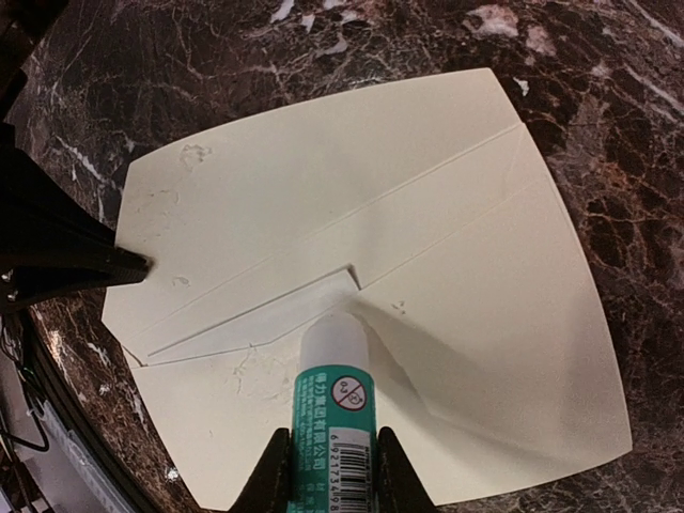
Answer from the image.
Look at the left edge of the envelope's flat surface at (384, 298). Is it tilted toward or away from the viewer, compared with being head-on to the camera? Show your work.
Normal (right, down, forward): x=-0.40, y=0.13, z=-0.91
Result: Away.
